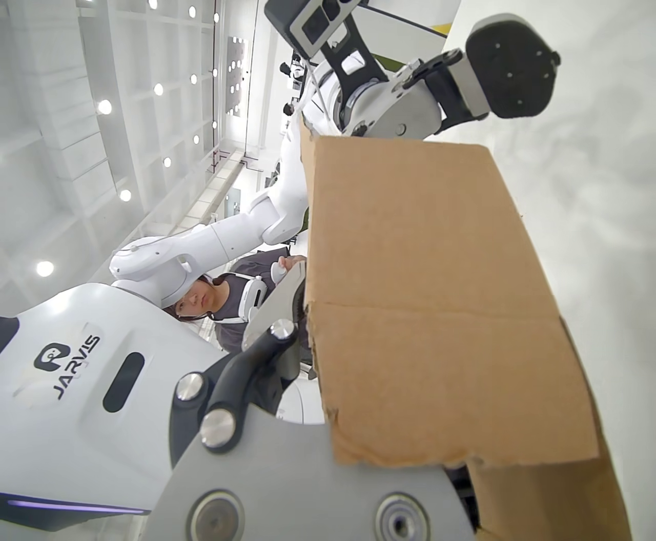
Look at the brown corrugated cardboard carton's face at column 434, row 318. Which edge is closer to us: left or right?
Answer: left
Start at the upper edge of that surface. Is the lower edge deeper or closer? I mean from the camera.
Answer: closer
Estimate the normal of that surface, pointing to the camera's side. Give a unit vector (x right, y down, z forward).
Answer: x=0.10, y=-0.46, z=-0.88
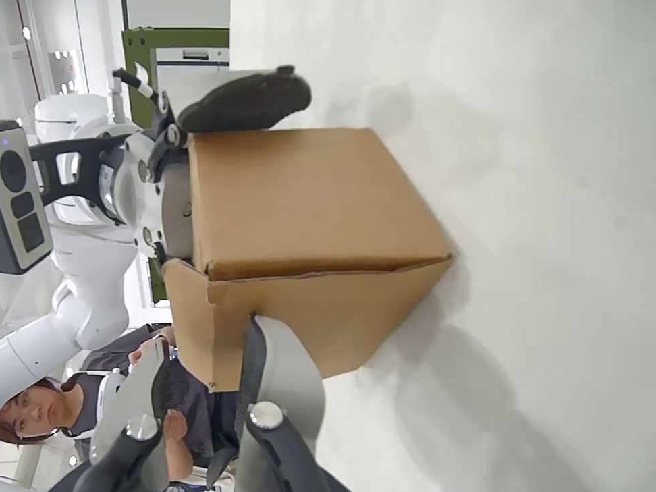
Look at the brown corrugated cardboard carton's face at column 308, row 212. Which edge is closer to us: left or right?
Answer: left
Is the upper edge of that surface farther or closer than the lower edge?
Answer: farther
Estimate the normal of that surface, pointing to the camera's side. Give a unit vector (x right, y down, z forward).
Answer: x=0.24, y=-0.70, z=-0.68
